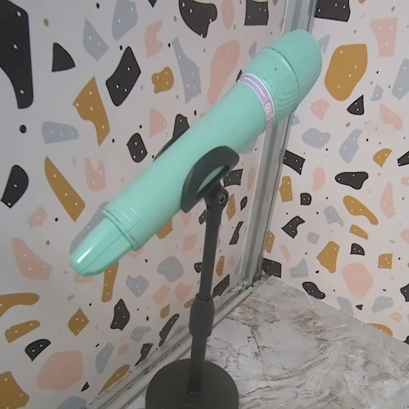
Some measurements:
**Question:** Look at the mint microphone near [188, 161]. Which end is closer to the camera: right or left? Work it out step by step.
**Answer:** Ends: right [314, 39]; left [75, 271]
Axis, left to right (right, down, forward): x=0.71, y=-0.64, z=0.29
Result: The left end

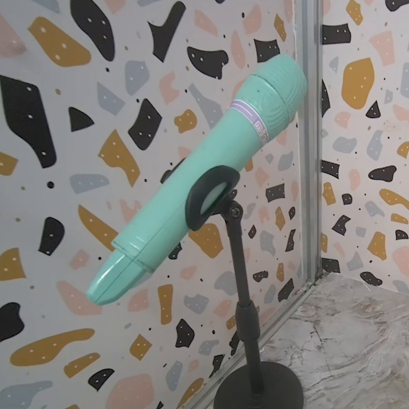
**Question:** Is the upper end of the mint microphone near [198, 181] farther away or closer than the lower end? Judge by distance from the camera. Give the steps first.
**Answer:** Ends: upper [298, 64]; lower [95, 303]
Axis, lower to upper (right, down, forward): x=0.64, y=-0.75, z=0.17
Result: Farther away

